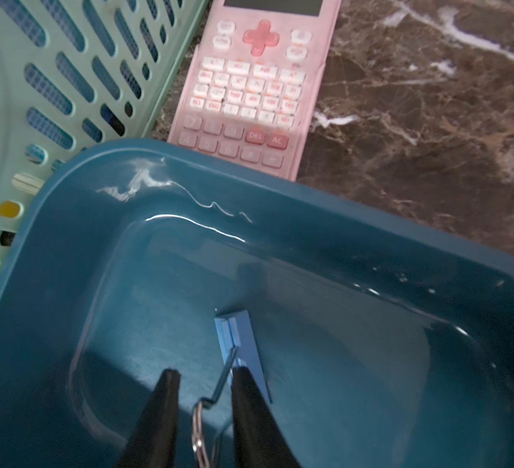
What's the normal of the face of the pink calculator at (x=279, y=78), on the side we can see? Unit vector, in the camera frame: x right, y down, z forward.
[0.05, -0.18, -0.98]
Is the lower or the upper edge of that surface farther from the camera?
Upper.
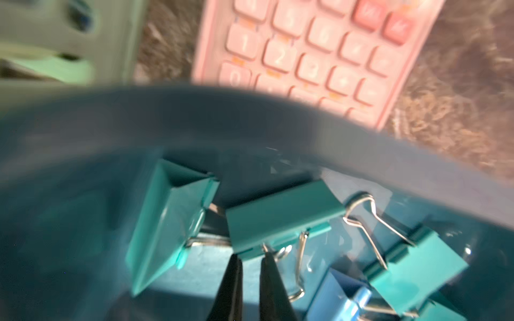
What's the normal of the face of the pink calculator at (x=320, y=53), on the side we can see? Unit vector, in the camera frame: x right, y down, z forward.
[0.19, 0.32, -0.93]
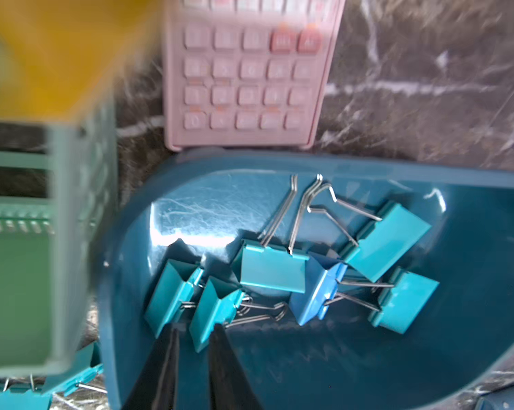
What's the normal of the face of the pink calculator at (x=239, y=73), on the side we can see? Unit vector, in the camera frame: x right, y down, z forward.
[0.37, 0.44, -0.82]
